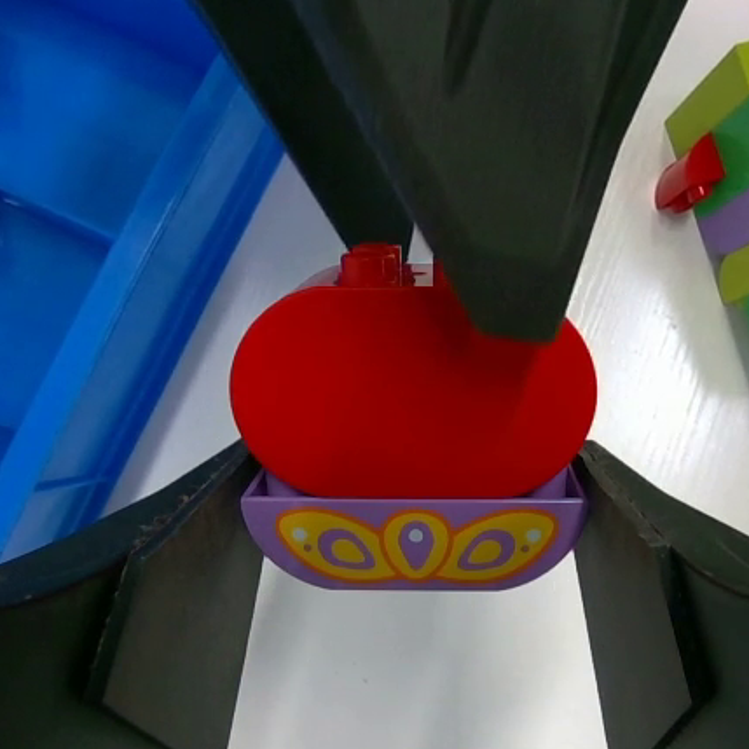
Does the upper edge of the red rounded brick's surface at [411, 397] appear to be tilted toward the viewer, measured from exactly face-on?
Yes
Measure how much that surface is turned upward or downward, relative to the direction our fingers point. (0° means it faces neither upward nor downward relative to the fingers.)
Up by 34 degrees
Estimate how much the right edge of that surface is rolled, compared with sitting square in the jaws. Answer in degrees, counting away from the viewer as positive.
-2
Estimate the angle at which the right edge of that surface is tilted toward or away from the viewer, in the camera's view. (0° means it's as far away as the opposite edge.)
Toward by 5 degrees
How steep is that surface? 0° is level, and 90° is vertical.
21 degrees
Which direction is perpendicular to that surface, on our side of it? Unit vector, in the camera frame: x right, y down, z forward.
x=-0.13, y=0.28, z=-0.95
